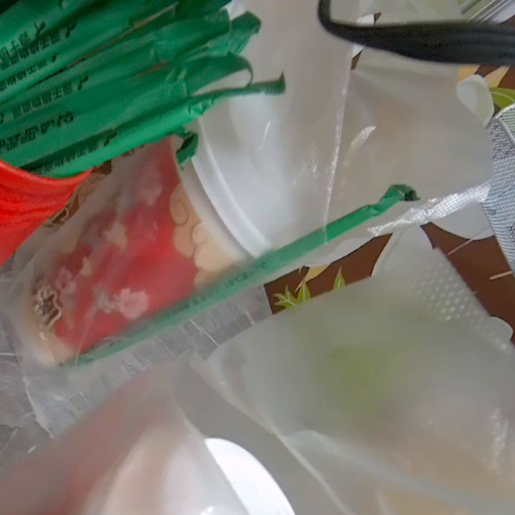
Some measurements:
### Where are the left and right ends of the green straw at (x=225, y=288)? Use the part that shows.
(x=70, y=369) and (x=415, y=188)

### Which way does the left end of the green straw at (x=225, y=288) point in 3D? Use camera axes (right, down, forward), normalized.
(-0.84, 0.39, 0.38)

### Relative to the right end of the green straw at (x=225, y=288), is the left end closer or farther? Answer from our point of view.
farther

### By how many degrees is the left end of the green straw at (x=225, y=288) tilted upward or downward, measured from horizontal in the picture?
28° down

